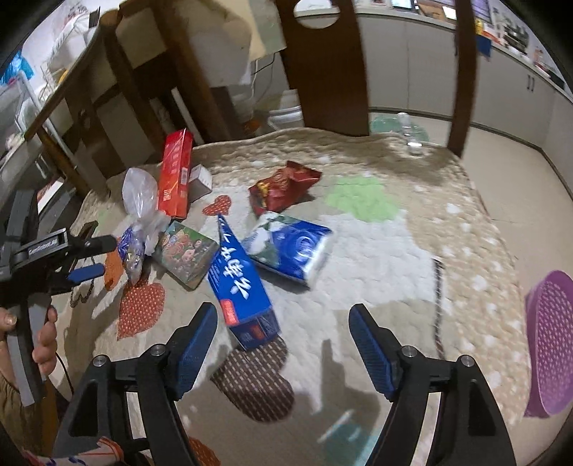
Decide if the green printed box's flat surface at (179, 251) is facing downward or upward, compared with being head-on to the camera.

up

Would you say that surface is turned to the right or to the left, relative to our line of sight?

left

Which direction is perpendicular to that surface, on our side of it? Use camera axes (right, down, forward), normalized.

[-0.21, -0.56, -0.80]

